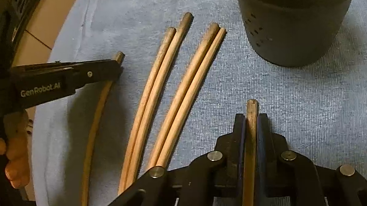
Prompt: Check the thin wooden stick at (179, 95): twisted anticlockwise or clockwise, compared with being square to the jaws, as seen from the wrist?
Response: clockwise

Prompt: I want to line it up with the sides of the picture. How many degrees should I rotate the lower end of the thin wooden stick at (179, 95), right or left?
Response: turn it 25 degrees right

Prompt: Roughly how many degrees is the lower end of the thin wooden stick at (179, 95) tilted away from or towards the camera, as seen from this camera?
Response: 3 degrees towards the camera

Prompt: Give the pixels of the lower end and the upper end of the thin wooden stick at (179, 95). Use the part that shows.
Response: (149, 169) and (216, 23)

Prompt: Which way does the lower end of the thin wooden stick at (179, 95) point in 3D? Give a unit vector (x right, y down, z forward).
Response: (-0.42, 0.91, -0.02)

